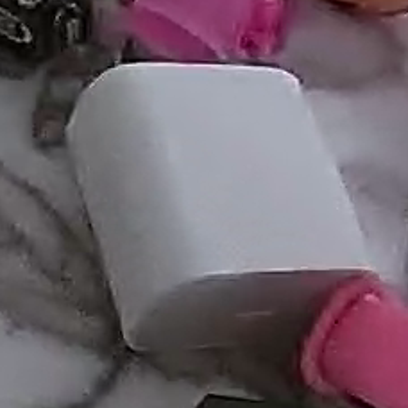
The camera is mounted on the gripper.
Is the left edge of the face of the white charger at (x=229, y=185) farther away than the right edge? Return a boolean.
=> False
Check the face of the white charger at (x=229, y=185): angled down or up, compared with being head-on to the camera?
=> Up.
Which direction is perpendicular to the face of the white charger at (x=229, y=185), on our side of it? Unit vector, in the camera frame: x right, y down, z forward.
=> x=0.37, y=-0.53, z=-0.76
